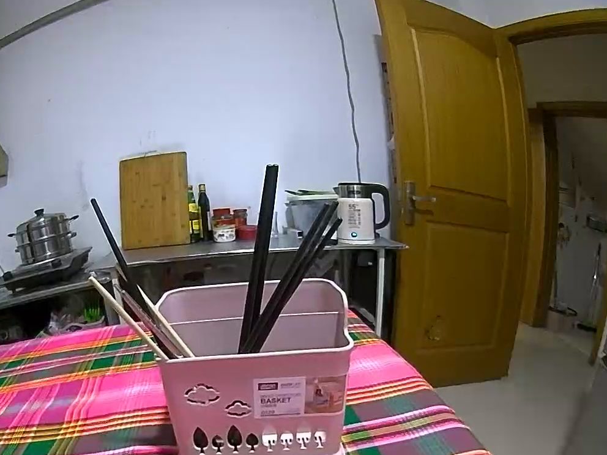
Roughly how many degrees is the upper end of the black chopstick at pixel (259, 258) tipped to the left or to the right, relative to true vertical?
right by 13 degrees
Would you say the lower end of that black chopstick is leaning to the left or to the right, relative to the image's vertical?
left
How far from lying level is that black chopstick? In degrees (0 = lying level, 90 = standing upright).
77 degrees
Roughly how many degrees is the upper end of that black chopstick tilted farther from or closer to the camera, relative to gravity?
farther by 1 degree
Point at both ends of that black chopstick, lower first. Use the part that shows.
(244, 353) and (274, 164)
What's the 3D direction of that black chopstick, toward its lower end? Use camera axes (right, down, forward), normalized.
[-0.18, 0.98, 0.06]
